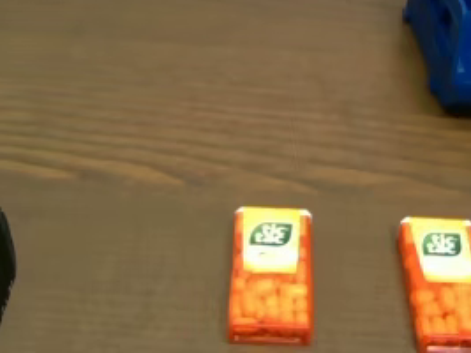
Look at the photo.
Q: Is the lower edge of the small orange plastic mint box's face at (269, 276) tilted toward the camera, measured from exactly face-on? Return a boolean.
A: true
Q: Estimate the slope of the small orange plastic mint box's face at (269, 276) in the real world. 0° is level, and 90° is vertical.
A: 4°
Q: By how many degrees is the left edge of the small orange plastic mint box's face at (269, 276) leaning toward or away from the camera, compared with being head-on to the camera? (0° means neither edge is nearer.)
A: toward by 3°
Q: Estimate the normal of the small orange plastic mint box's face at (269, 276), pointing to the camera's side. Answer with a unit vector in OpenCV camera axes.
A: x=0.00, y=-0.64, z=-0.77
